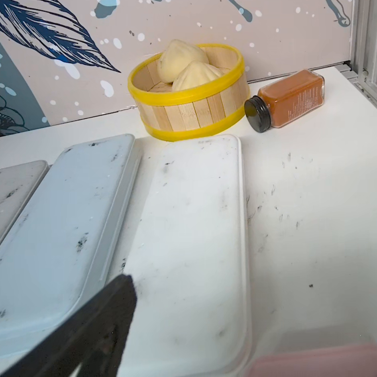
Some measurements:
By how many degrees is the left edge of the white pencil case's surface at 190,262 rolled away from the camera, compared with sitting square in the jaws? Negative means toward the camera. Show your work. Normal (right, down, forward): (-0.27, -0.66, -0.71)
Line between the fingertips: (0.96, 0.03, -0.28)
Result: 5
